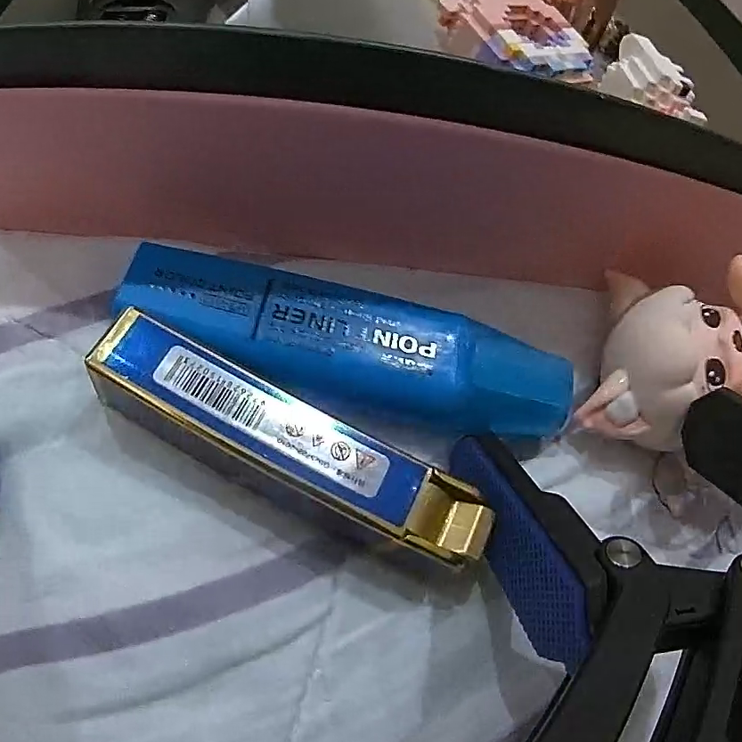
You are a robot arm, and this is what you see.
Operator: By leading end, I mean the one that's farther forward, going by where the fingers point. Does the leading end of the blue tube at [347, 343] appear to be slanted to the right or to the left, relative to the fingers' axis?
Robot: To the left.
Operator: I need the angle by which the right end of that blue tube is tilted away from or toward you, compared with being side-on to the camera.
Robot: Away from me by 5°.
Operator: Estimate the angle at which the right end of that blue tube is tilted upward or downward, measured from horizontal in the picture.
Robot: Downward by 18°.
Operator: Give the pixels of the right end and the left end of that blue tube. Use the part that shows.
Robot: [569, 413] and [123, 269]
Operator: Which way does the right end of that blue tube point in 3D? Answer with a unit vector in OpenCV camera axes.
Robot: [0.94, 0.31, 0.12]
